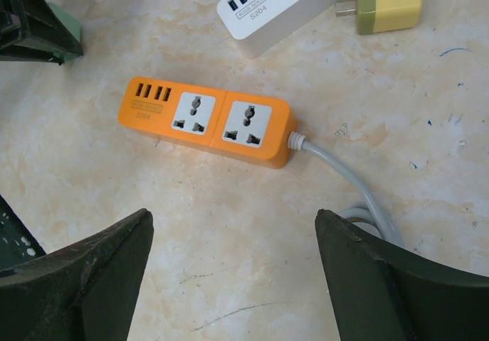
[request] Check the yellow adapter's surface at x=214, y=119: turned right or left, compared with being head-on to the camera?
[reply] left
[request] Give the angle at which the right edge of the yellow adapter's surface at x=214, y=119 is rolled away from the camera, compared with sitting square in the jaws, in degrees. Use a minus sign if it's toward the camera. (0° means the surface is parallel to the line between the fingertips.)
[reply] -19
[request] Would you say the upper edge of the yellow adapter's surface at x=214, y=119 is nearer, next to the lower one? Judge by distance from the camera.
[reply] no
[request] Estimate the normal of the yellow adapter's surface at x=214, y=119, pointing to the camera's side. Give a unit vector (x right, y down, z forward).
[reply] [-0.32, -0.19, -0.93]
